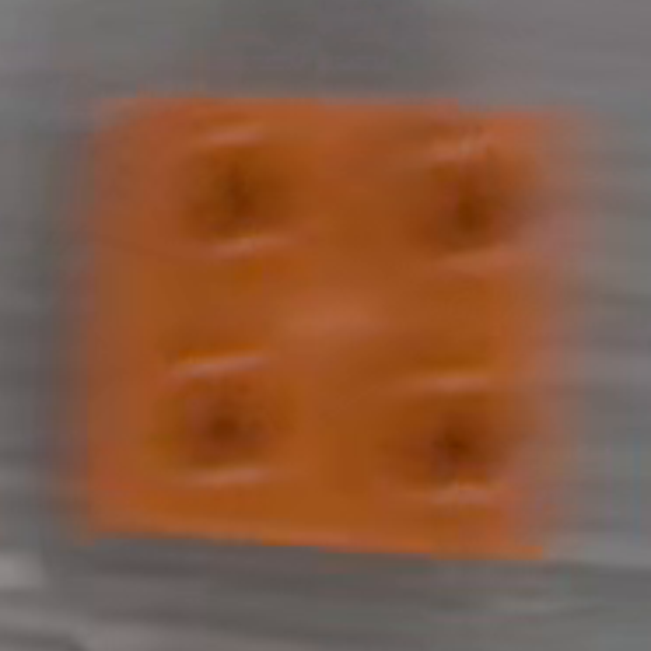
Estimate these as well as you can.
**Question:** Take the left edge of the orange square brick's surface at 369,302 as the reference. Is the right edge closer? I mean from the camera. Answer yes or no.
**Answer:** No

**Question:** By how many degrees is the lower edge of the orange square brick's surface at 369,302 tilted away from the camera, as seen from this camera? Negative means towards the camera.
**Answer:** -9

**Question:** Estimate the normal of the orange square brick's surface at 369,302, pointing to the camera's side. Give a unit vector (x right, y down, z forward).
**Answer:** x=0.18, y=-0.14, z=-0.97

